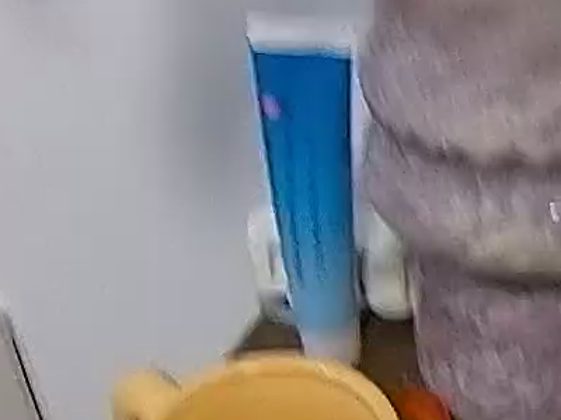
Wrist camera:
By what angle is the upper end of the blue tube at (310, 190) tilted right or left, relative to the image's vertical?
Left by 5°.
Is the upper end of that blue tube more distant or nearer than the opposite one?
Nearer.
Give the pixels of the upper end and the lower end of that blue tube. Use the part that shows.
(302, 11) and (332, 368)
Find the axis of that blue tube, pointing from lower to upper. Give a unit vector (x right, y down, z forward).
x=-0.12, y=-0.86, z=-0.49
